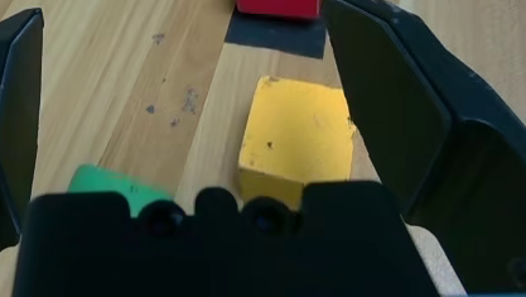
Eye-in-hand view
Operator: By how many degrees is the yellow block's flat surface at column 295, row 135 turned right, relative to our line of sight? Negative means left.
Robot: 4
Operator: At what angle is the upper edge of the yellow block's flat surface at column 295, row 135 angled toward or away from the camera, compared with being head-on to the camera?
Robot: 25 deg away
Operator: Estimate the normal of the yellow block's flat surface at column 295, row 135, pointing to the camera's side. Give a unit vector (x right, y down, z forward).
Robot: [0.02, -0.39, -0.92]
